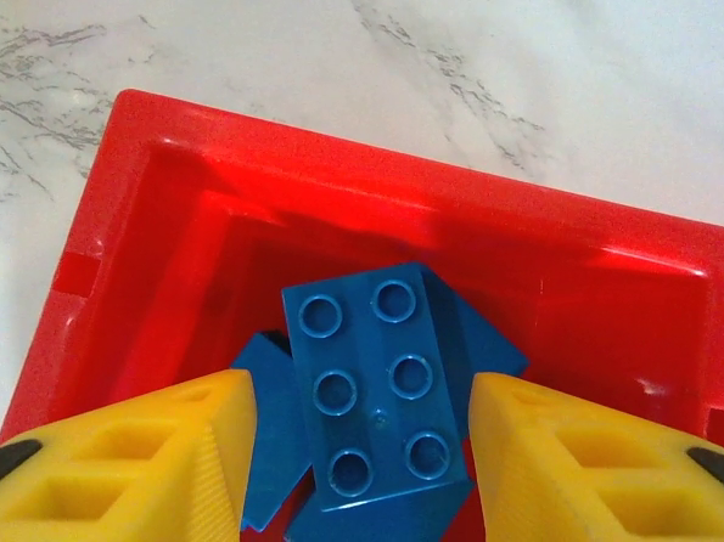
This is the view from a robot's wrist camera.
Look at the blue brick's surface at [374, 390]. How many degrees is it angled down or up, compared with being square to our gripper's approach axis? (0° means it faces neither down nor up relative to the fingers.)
up by 38 degrees
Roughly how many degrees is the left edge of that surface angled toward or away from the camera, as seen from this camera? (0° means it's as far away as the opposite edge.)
0 degrees
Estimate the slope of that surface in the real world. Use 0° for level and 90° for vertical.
2 degrees
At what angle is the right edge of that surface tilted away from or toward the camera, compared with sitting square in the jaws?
toward the camera by 1 degree
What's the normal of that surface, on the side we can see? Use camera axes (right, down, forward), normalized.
x=-0.02, y=-0.10, z=-1.00
